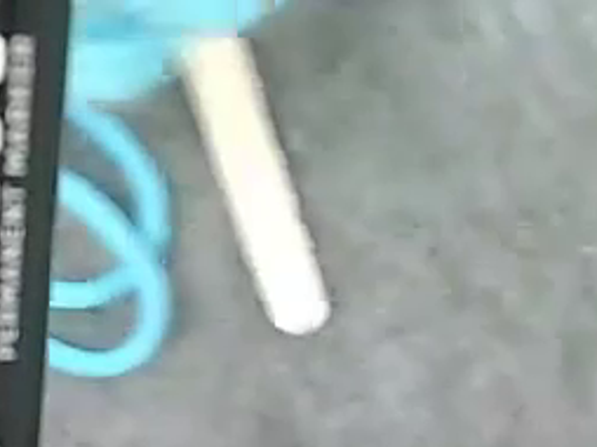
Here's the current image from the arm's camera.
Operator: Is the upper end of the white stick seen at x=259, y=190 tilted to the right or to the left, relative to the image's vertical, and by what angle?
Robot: to the left by 18 degrees
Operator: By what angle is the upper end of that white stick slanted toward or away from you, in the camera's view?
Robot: toward me by 4 degrees
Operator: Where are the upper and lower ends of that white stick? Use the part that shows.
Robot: x=208, y=35 and x=306, y=334
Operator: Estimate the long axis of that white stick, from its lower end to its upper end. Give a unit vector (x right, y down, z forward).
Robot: [-0.34, -0.93, -0.10]
